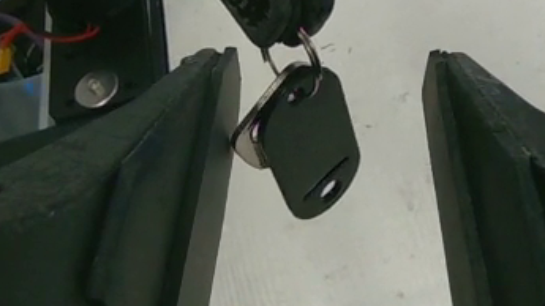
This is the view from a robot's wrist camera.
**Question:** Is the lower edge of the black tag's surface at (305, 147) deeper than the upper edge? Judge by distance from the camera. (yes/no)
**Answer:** Yes.

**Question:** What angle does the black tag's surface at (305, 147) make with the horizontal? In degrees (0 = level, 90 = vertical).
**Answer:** 69°.

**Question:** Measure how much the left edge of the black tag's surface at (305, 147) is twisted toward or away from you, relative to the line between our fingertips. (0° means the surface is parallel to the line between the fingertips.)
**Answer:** Toward me by 36°.

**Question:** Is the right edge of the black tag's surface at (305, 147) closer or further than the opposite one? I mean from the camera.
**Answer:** Further.

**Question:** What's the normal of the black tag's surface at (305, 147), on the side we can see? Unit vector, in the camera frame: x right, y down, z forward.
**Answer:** (0.52, 0.40, -0.76)

